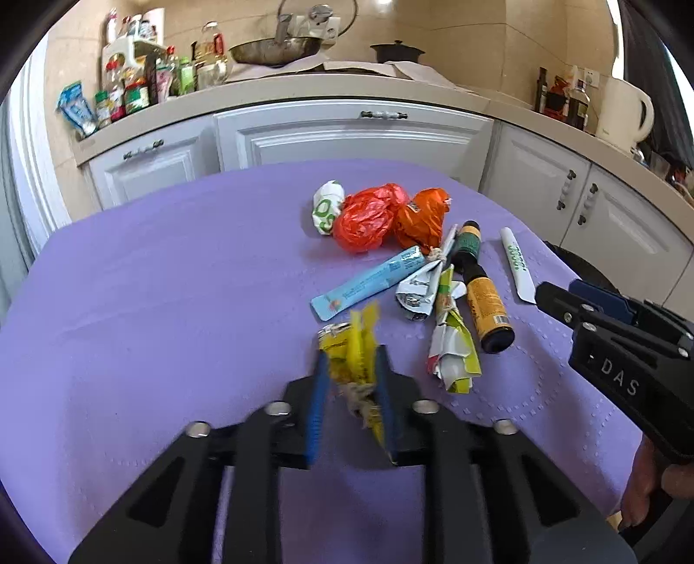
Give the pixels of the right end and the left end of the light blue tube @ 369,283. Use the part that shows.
423,255 and 315,312
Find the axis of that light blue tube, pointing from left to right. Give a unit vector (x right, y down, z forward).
(0.87, -0.44, 0.22)
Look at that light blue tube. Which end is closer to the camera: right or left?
the left end
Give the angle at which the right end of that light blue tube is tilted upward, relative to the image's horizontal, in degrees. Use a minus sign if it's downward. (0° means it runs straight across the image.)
27
